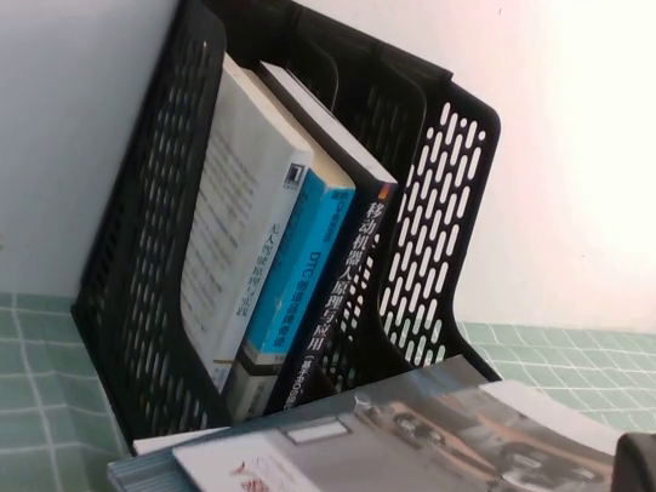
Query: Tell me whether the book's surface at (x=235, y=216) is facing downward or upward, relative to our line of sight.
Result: Upward
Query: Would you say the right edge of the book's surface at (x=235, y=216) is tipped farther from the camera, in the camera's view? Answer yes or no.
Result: No
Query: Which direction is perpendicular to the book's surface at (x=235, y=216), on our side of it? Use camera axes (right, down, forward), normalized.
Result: x=-0.83, y=-0.13, z=-0.54
